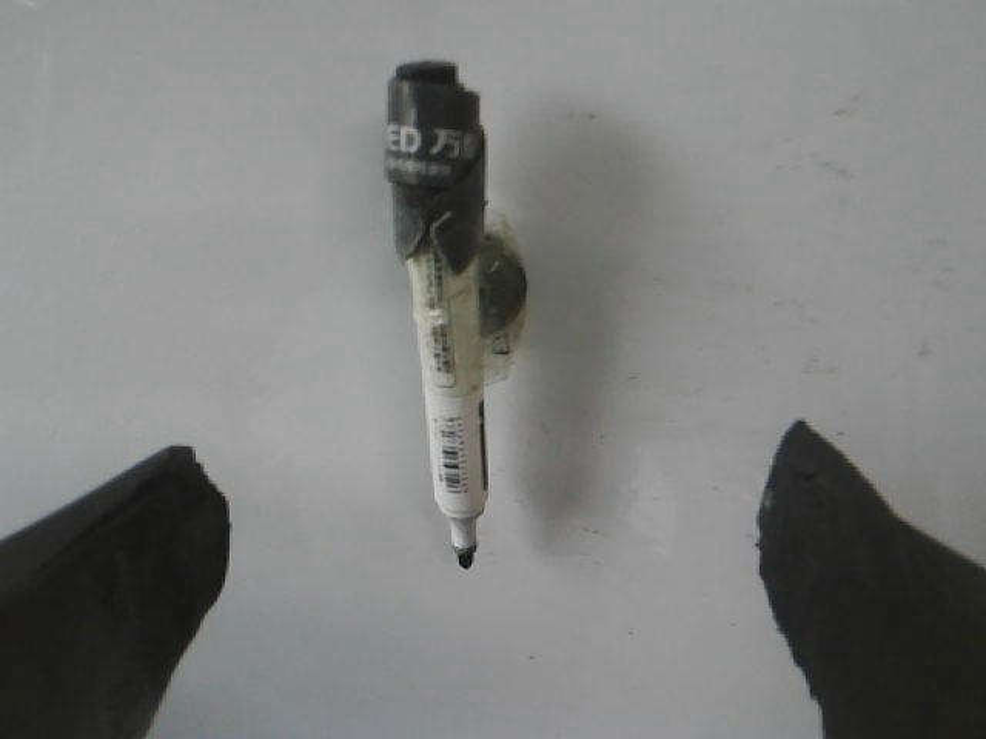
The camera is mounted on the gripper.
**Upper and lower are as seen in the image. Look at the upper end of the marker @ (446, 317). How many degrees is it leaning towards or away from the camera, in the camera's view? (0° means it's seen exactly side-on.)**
towards by 31 degrees

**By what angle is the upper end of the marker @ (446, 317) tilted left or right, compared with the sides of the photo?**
left by 5 degrees

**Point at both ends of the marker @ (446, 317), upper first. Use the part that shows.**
(424, 61) and (468, 567)

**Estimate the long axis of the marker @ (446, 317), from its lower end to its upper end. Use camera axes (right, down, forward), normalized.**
(-0.05, -0.84, -0.53)

